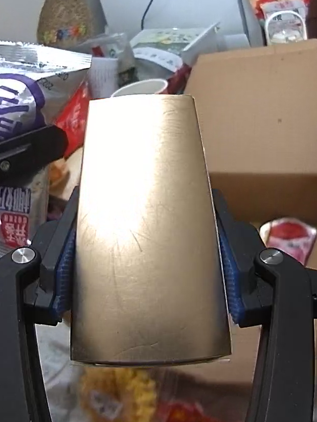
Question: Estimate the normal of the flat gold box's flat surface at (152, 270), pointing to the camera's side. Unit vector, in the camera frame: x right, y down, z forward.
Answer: [-0.03, -0.42, -0.91]

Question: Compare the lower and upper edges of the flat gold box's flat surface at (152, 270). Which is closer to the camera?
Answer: The lower edge

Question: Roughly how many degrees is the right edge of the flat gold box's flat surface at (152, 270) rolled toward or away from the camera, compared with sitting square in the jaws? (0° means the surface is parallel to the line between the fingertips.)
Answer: Toward the camera by 4°

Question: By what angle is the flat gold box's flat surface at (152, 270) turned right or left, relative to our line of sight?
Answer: Left by 3°

